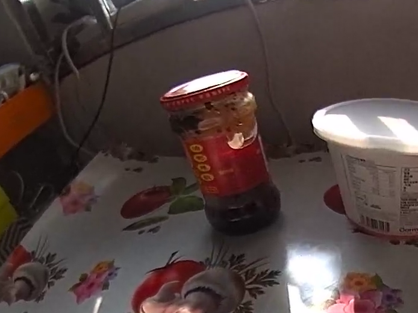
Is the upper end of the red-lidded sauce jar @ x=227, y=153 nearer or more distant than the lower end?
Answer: Nearer
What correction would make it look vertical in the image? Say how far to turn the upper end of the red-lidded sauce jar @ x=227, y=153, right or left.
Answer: Turn it right by 19°
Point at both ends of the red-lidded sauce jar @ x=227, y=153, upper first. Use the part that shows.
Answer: x=199, y=77 and x=253, y=232
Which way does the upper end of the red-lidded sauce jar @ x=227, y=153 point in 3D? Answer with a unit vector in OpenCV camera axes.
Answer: (-0.33, -0.88, -0.34)
